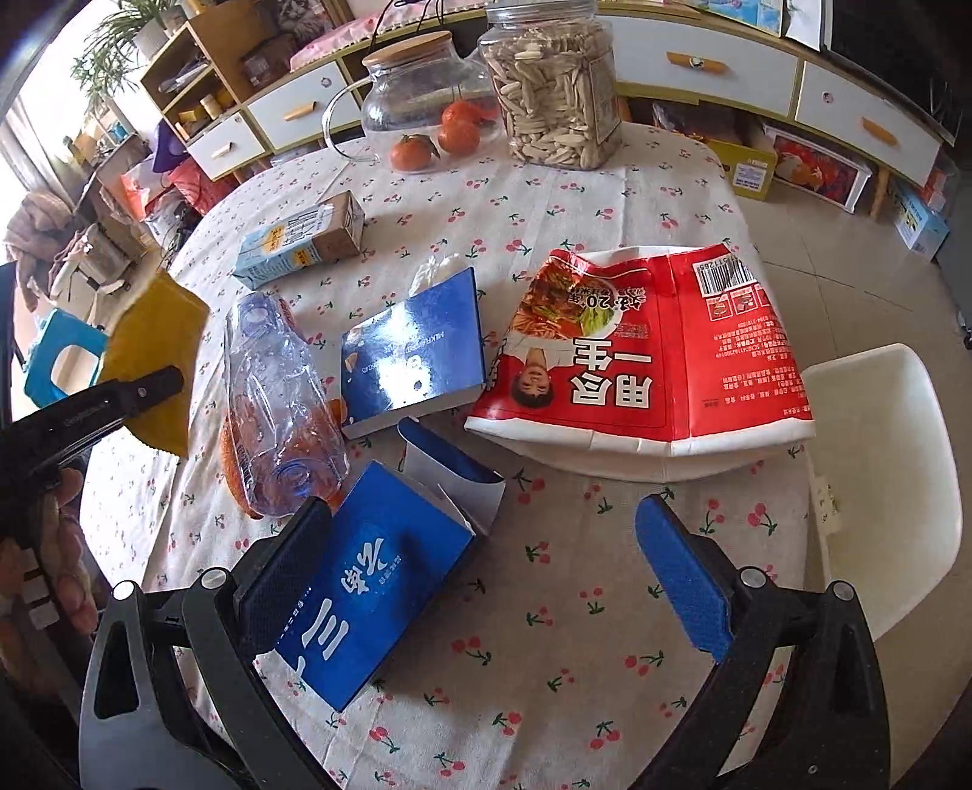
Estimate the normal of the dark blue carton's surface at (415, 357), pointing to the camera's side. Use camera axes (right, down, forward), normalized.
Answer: [-0.53, -0.20, -0.82]
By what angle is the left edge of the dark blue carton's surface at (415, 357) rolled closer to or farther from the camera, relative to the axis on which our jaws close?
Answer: 32° farther from the camera.
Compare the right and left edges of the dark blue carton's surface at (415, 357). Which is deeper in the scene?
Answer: The left edge.
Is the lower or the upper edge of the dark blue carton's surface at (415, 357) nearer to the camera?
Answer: The lower edge.
